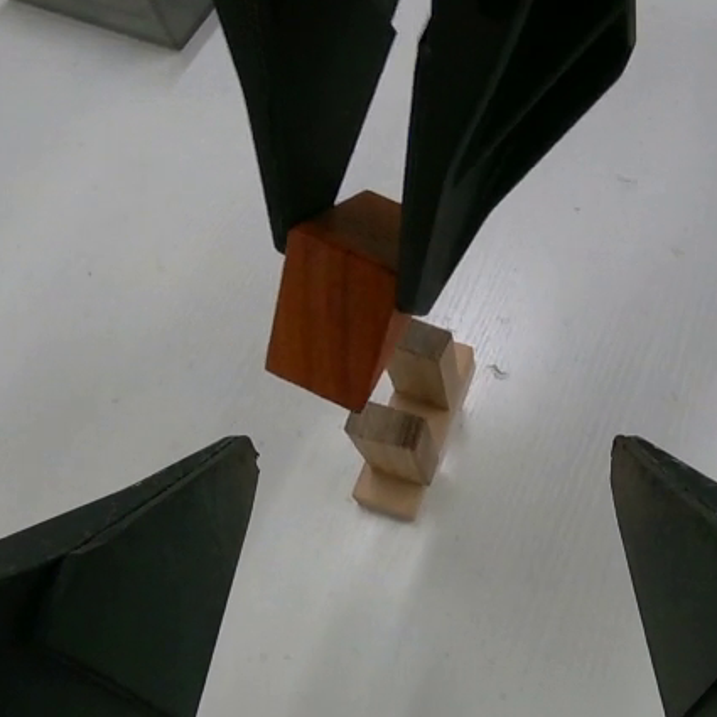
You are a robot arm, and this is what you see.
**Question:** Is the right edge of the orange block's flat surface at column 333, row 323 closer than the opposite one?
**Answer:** yes

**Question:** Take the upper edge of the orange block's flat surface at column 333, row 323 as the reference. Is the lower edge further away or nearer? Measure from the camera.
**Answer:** further away

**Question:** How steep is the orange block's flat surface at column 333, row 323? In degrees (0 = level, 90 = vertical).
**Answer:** 51 deg

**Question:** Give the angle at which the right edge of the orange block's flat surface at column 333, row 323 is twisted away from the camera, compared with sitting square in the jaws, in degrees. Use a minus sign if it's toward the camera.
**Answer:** -18

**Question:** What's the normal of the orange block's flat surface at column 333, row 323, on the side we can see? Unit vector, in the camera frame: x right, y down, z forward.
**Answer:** (-0.43, 0.41, -0.80)

